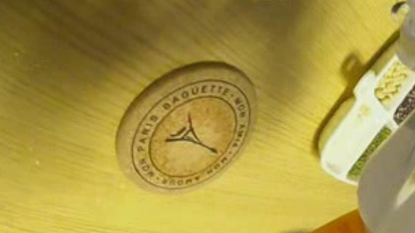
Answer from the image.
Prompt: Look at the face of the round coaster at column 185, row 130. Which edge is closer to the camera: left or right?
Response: The left edge

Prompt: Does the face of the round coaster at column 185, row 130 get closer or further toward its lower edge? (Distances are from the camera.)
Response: Further

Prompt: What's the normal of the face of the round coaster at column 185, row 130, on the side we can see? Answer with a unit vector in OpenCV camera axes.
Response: [0.60, 0.48, -0.64]

